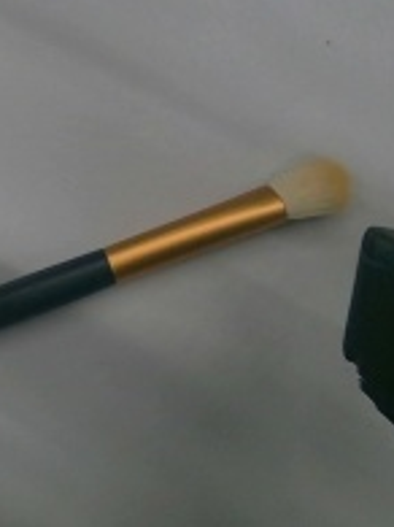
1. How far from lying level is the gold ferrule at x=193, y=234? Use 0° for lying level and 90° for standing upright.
2°.
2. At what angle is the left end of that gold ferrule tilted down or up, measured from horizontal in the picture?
Down by 21°.
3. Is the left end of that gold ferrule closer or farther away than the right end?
Closer.
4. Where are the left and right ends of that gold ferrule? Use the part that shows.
x=111, y=265 and x=281, y=200
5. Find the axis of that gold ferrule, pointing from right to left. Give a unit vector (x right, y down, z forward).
(-0.92, 0.37, -0.16)
